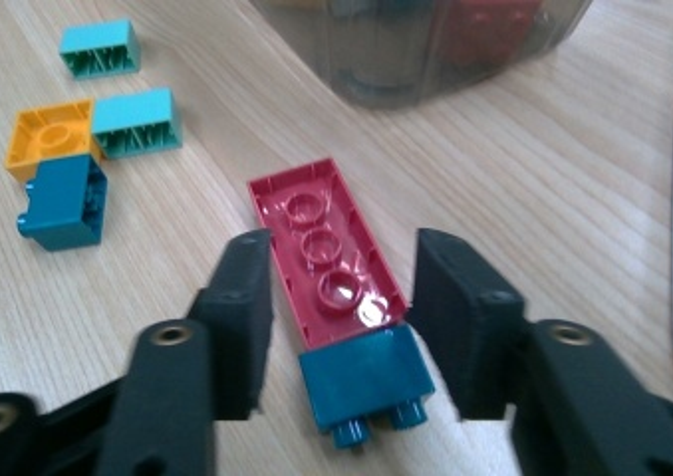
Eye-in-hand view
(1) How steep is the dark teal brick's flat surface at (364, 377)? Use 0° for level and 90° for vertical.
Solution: 3 deg
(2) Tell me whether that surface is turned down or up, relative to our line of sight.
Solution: up
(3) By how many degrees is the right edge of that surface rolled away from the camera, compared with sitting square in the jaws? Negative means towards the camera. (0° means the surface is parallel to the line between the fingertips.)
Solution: -6
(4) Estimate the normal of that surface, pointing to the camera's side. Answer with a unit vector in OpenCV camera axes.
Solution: x=-0.04, y=-0.52, z=-0.85
